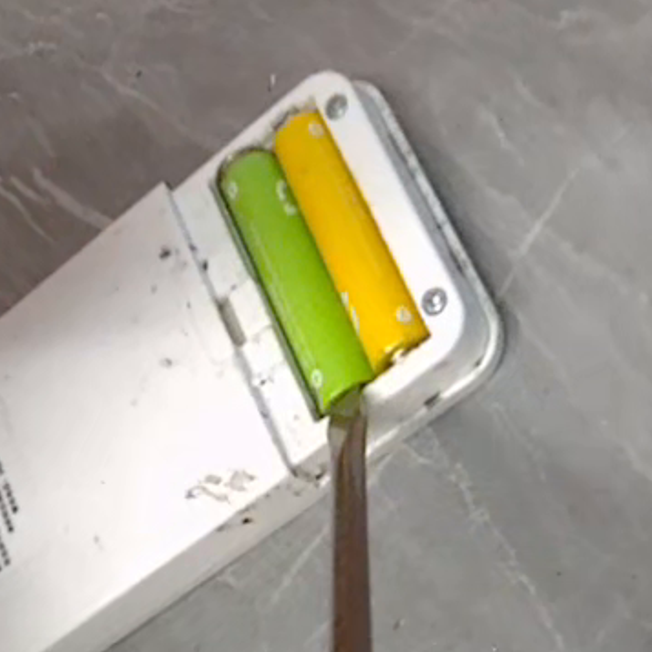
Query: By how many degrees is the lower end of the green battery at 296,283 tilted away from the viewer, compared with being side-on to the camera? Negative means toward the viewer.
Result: -32
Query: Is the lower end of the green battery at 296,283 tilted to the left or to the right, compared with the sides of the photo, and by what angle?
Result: 24° to the right
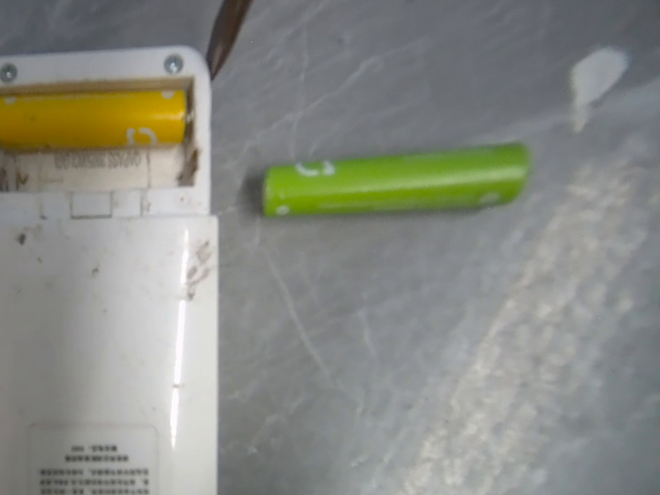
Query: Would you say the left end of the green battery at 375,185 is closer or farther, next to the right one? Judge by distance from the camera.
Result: Closer
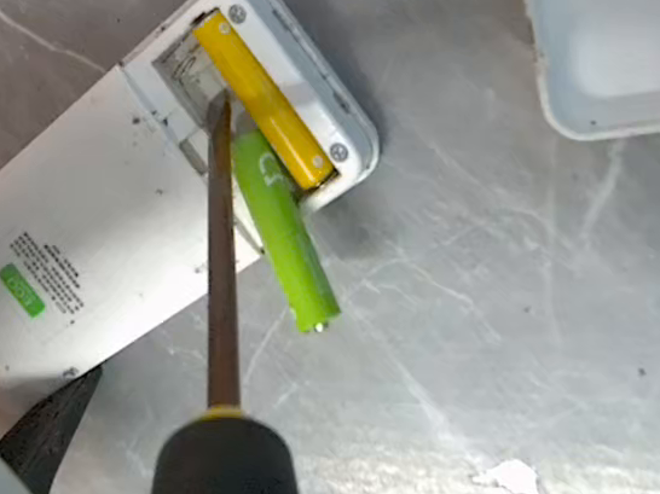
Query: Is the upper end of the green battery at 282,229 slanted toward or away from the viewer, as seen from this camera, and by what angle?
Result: 2° away from the viewer
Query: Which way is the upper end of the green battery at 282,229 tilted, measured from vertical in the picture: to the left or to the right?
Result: To the left
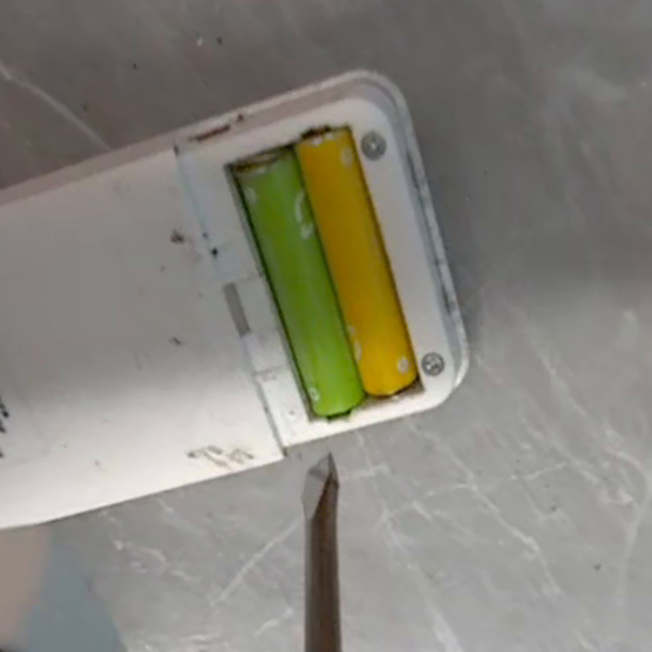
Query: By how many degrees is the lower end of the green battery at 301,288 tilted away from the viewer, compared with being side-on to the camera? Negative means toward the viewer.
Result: 14
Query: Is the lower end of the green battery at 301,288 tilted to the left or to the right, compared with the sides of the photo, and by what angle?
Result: 17° to the right
